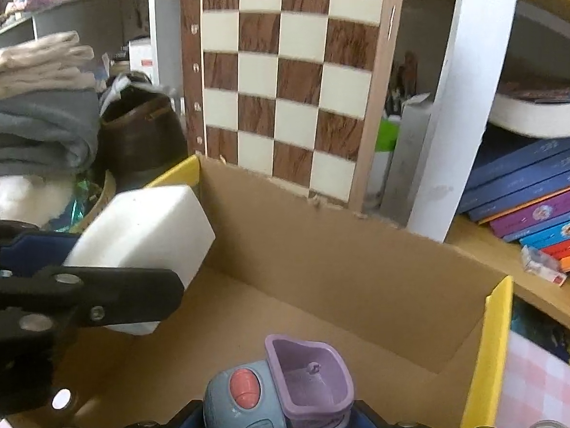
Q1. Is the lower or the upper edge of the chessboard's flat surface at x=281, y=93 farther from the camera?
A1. the lower edge

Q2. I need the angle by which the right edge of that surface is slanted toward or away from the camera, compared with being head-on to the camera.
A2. toward the camera by 30°

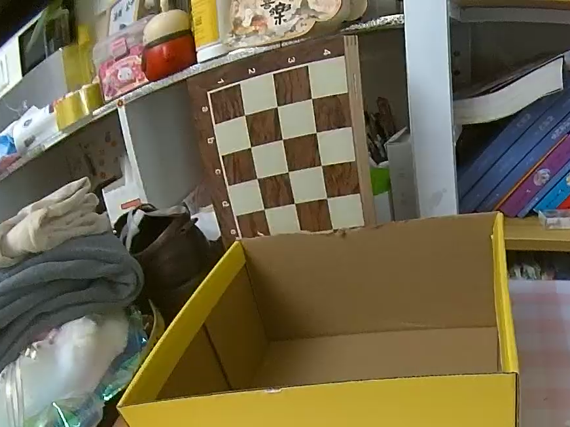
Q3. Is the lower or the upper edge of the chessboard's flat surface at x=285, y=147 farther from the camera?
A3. the lower edge

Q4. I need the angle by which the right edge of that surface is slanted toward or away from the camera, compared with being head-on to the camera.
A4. toward the camera by 21°

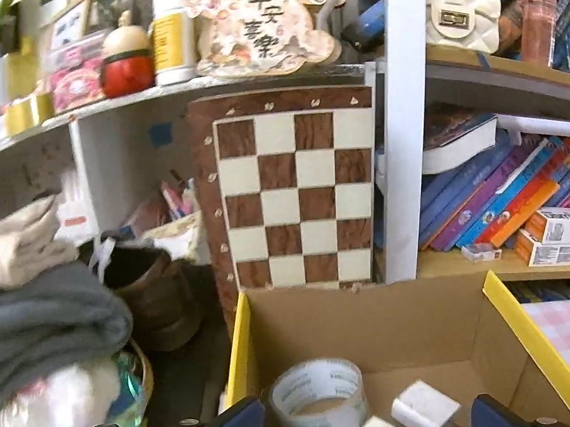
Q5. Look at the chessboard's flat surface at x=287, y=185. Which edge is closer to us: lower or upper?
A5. the upper edge

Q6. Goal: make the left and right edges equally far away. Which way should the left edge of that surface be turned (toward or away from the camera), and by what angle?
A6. turn it toward the camera by 1°

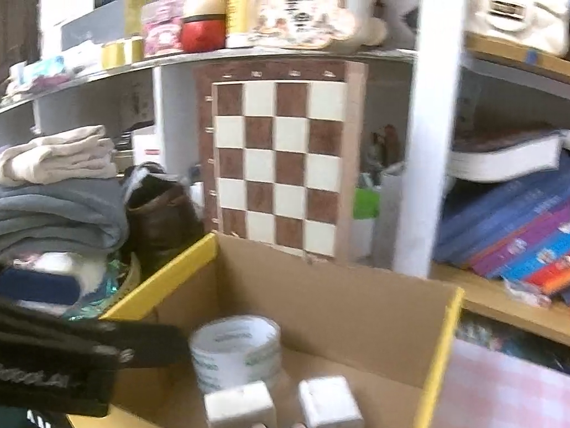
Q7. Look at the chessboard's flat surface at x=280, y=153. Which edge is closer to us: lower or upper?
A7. the upper edge

